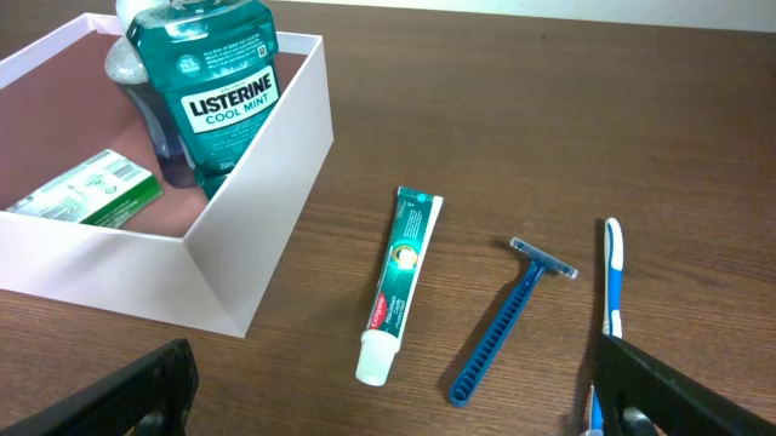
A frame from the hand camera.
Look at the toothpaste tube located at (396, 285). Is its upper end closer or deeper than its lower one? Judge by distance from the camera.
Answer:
deeper
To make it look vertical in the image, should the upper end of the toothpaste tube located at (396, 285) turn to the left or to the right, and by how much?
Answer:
turn it left by 16°
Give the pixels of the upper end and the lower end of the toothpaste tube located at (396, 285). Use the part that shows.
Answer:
(423, 192) and (368, 384)
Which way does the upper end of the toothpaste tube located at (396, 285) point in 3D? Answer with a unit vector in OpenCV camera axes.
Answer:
x=0.25, y=-0.69, z=0.68
